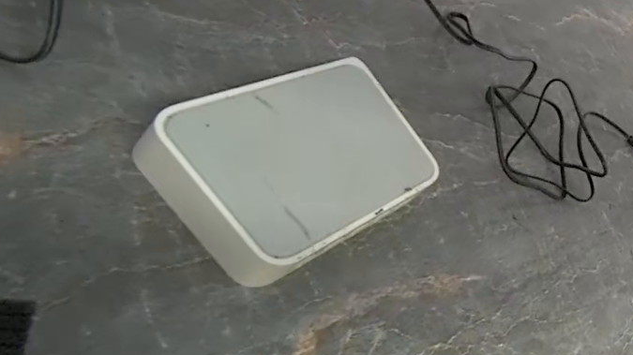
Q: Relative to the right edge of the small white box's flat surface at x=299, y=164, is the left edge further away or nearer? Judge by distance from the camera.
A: Nearer
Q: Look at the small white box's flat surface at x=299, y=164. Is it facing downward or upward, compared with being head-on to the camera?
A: Up
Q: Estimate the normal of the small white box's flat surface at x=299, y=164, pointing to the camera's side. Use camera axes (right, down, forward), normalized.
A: x=0.44, y=-0.47, z=-0.76
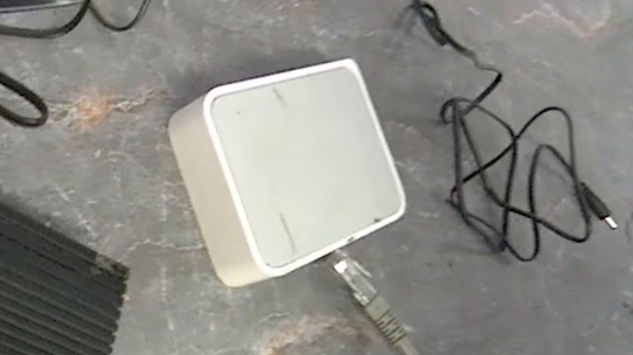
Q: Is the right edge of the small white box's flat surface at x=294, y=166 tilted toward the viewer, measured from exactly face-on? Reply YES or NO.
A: NO
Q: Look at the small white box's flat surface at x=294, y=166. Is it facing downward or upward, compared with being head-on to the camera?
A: Up
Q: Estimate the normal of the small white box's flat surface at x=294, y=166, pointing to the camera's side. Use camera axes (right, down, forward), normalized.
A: x=0.74, y=-0.29, z=-0.60
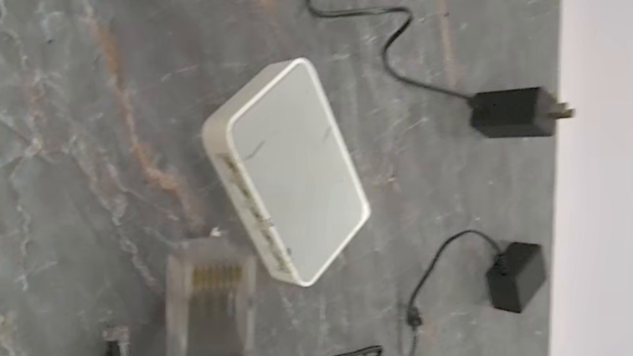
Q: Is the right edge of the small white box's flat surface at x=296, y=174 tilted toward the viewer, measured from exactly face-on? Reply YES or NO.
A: NO
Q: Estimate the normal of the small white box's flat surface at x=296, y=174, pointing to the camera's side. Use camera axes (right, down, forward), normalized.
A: x=0.73, y=0.03, z=-0.68
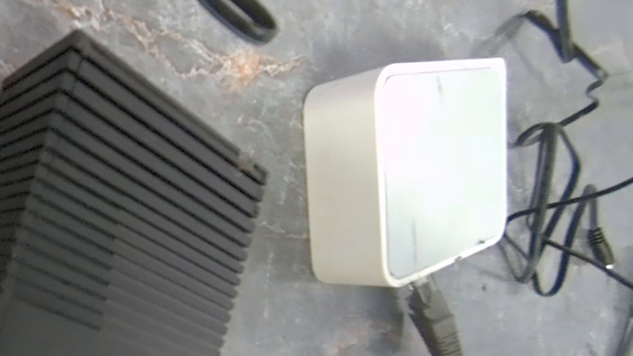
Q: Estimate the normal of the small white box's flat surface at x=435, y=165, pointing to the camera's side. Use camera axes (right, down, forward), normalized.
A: x=0.89, y=-0.07, z=-0.45
